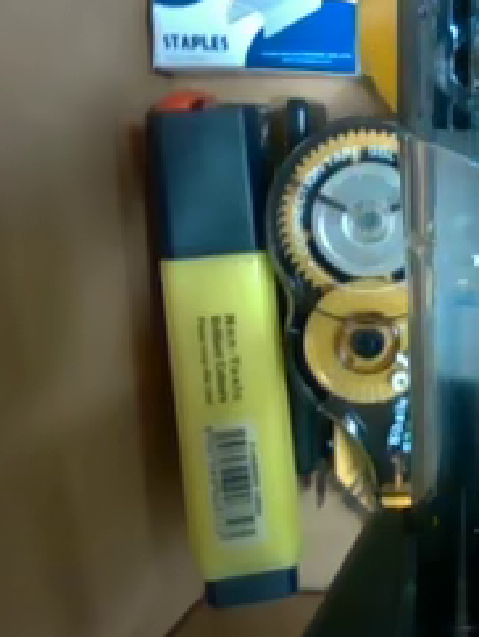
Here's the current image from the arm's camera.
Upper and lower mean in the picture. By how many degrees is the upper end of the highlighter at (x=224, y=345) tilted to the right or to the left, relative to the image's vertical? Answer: 6° left
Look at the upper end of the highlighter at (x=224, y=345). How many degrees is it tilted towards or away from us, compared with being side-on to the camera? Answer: 7° towards
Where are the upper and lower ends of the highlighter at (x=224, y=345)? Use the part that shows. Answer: (x=200, y=97) and (x=251, y=602)
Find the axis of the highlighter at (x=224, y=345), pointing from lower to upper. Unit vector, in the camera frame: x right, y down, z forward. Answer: (-0.11, -0.99, -0.08)
